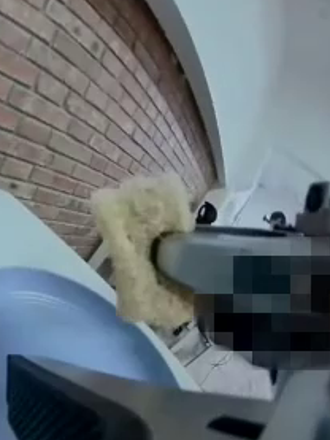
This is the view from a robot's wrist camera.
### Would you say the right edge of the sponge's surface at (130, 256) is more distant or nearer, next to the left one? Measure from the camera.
More distant.

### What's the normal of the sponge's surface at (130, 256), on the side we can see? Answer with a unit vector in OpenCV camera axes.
x=0.37, y=0.04, z=-0.93

